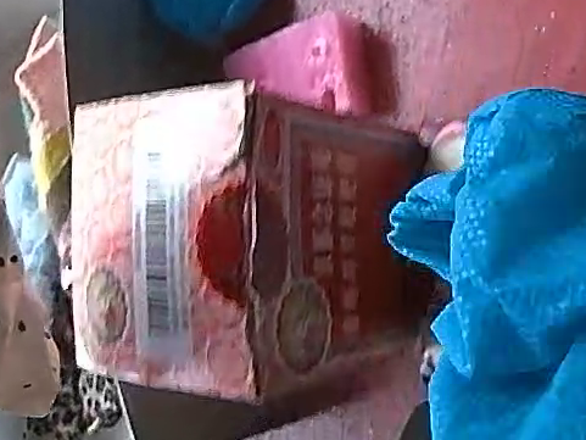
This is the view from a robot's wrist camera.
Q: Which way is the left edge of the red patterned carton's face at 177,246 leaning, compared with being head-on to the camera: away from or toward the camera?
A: Away.
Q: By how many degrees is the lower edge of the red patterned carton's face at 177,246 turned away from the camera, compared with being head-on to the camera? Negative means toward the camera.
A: -2
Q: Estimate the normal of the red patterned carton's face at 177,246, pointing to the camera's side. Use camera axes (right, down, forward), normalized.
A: [-0.58, -0.05, -0.82]
